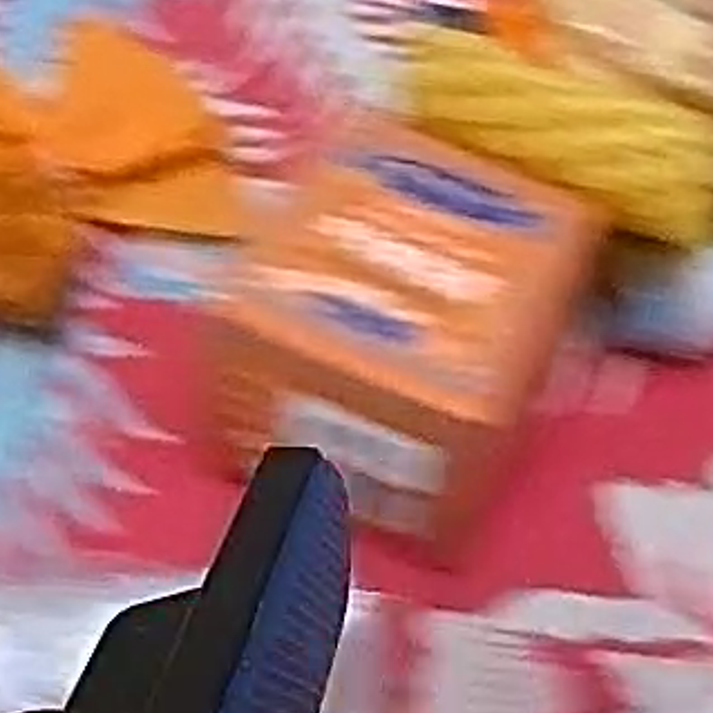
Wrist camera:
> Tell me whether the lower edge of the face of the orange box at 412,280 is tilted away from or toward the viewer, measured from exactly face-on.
Toward
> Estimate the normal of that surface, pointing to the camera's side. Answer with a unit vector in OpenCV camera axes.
[0.05, -0.57, -0.82]
